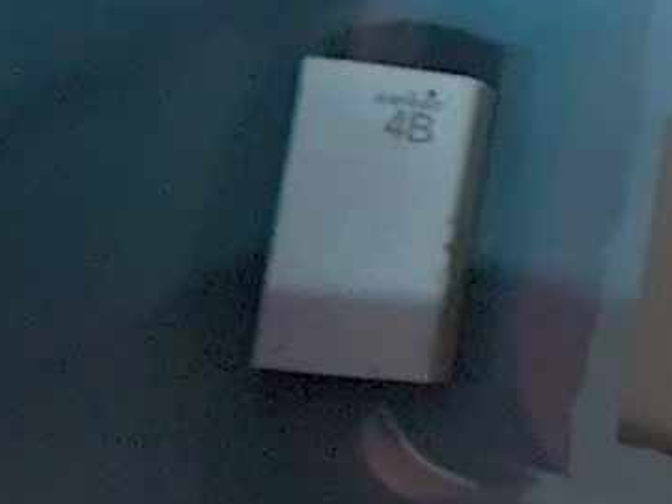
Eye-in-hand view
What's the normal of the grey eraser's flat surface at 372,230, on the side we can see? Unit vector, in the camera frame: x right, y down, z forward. (-0.42, -0.10, -0.90)
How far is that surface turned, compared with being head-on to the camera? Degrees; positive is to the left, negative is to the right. 24
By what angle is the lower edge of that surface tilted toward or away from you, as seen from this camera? 7° toward
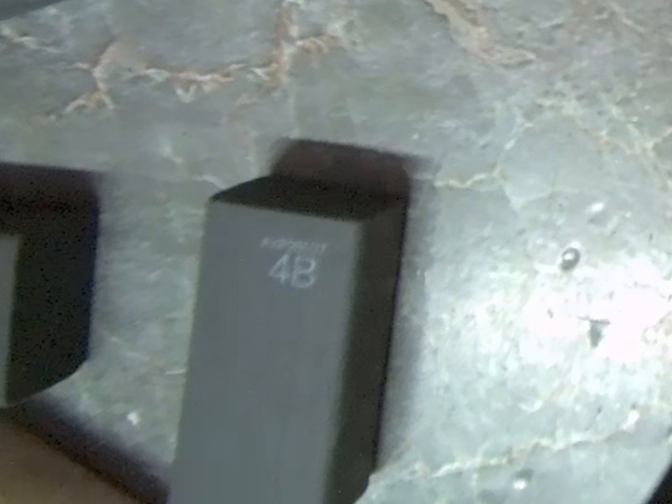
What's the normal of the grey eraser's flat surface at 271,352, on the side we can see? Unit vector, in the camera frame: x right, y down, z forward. (-0.65, 0.33, -0.69)
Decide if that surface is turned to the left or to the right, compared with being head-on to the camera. Left
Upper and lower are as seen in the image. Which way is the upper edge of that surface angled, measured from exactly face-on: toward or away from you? Toward
